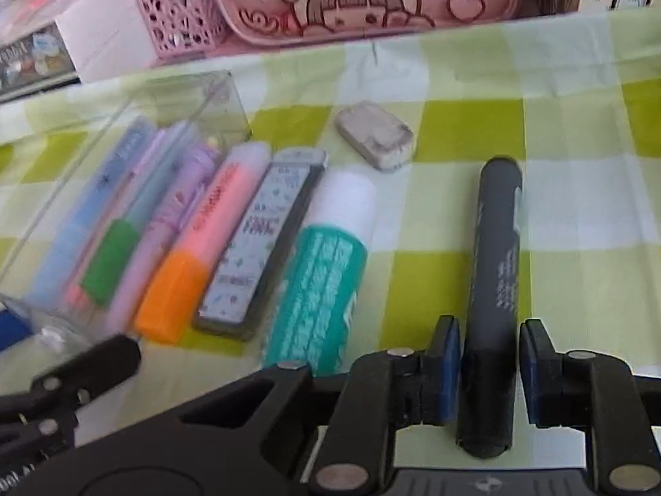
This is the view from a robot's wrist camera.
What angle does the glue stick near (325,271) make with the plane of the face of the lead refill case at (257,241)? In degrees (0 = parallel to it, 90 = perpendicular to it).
2°

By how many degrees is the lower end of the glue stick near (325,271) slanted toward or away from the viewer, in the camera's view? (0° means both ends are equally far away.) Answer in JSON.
{"direction": "toward", "degrees": 36}

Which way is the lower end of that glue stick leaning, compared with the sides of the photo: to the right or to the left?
left

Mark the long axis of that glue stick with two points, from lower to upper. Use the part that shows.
(296,377) and (359,167)

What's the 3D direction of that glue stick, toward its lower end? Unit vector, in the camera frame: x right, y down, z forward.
x=-0.25, y=0.76, z=-0.60

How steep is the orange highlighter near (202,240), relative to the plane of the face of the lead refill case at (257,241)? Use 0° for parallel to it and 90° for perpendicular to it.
0°

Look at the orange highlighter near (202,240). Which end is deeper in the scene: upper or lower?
the upper end

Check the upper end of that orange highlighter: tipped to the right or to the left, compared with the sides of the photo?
right

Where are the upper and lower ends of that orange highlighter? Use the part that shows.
(261,140) and (152,343)

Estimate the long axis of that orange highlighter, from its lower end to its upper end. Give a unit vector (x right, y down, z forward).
x=0.31, y=-0.78, z=0.54

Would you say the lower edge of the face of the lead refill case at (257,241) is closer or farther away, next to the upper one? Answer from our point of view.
closer

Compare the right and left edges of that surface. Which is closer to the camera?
the right edge

